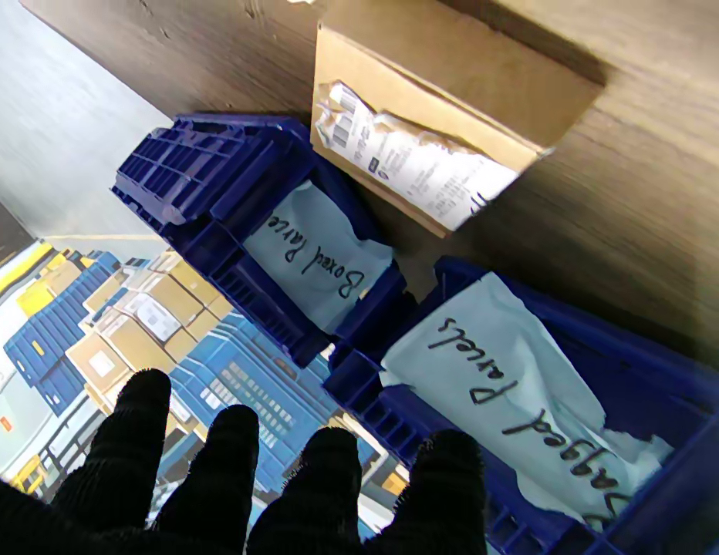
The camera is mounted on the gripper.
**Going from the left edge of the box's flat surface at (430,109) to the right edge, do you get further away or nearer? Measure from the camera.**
nearer

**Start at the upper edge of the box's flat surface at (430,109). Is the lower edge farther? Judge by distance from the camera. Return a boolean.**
true

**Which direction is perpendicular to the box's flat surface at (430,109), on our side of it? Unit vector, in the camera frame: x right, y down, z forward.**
[-0.63, 0.73, -0.27]

